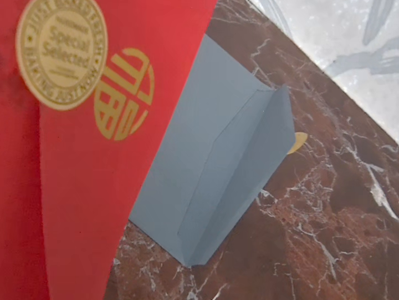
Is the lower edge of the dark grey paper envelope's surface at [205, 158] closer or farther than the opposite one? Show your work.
Normal (right, down, forward): [0.43, -0.50, -0.75]
Result: closer
